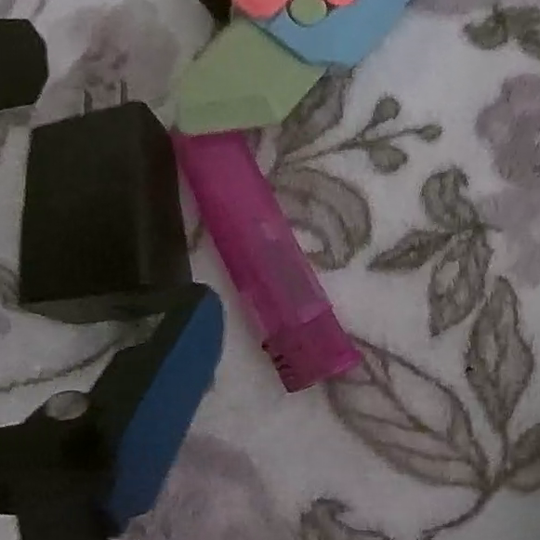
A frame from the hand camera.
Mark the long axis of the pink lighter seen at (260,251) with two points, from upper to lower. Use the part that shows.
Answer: (202,117) and (323,382)
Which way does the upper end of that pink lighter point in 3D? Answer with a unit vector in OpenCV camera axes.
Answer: x=-0.40, y=-0.88, z=0.26
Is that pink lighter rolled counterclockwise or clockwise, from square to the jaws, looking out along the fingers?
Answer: Counterclockwise.
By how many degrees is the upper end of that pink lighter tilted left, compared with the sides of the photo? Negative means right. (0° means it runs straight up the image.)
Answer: 25
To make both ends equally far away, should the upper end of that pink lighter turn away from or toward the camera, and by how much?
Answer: Turn it toward the camera by 19 degrees.
